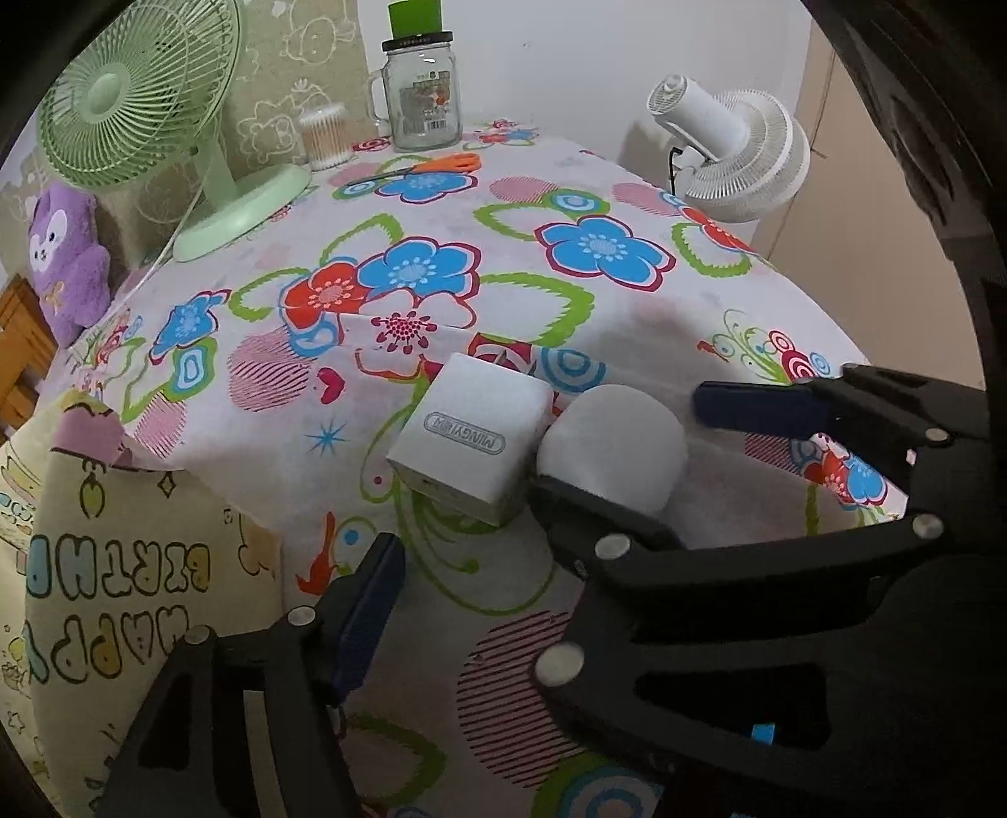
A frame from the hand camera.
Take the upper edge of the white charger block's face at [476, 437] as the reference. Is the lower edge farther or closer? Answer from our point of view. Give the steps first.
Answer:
Normal (right, down, forward): (-0.03, -0.53, -0.85)
Result: closer
